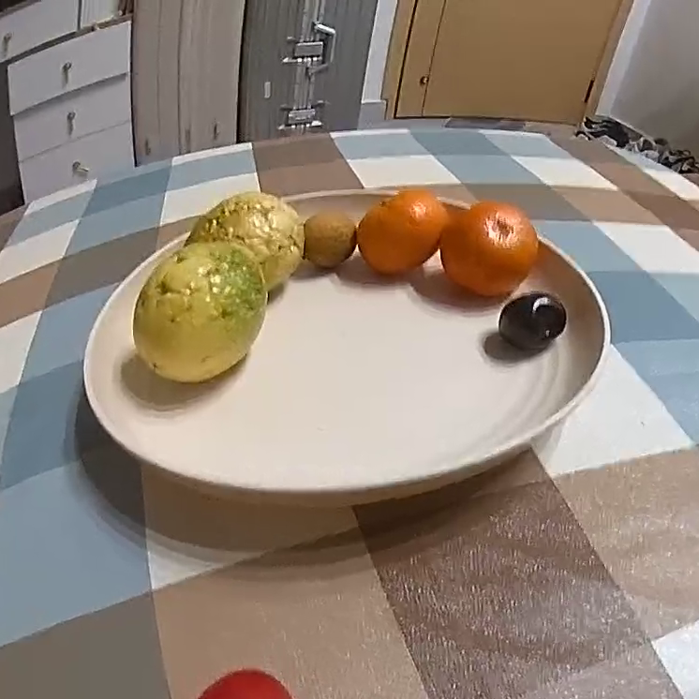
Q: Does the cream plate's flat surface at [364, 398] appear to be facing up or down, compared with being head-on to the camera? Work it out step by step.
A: Normal (right, down, forward): x=-0.01, y=-0.80, z=-0.60
Result: Up.
